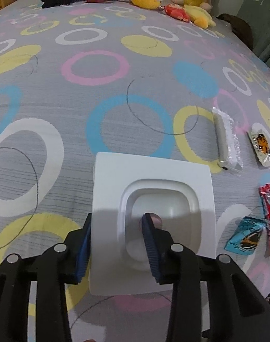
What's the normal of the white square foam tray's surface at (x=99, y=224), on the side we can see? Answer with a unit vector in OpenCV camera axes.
(0.27, -0.30, -0.92)
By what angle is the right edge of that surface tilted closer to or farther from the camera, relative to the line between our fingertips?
9° farther
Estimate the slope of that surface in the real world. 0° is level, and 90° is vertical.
2°
